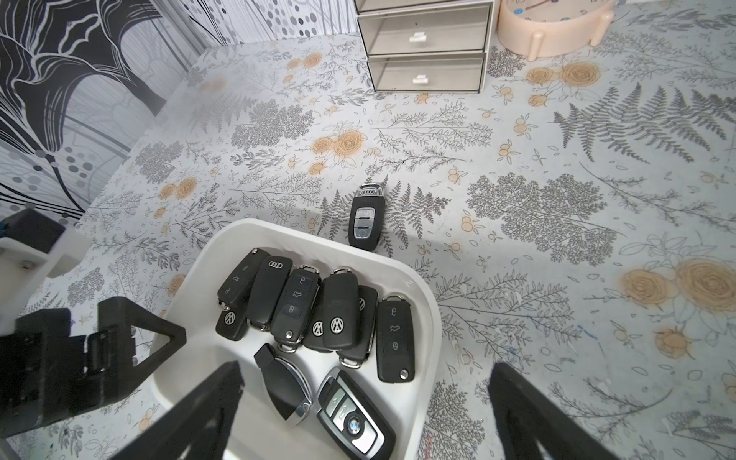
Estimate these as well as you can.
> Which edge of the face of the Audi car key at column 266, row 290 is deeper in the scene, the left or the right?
Left.
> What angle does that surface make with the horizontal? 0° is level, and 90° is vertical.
2°.
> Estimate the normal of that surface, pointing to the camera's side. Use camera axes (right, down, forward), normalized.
(-0.22, -0.41, -0.88)
